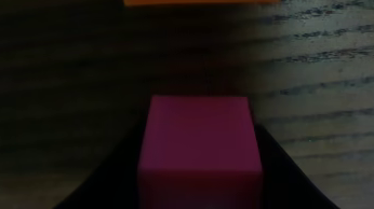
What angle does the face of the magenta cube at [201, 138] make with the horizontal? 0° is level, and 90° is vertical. 89°
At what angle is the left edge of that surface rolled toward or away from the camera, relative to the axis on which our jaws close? toward the camera by 1°
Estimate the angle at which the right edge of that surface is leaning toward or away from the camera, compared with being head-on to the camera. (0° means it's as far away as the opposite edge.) away from the camera by 2°
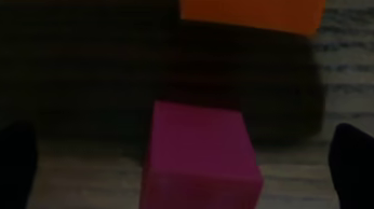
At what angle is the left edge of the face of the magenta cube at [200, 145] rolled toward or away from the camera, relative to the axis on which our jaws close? toward the camera by 9°
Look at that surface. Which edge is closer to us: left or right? the left edge
